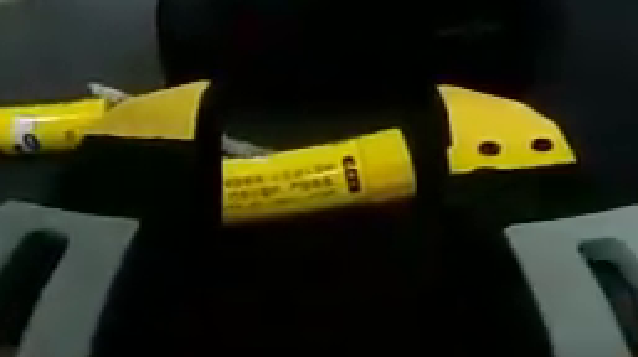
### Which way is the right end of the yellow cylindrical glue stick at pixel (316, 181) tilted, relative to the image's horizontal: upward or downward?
upward

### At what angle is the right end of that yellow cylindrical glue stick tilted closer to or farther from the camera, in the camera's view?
4° closer to the camera

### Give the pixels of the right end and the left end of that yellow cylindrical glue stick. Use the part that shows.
(411, 163) and (219, 192)

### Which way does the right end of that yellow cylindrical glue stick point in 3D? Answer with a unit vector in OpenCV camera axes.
x=0.98, y=-0.17, z=-0.06

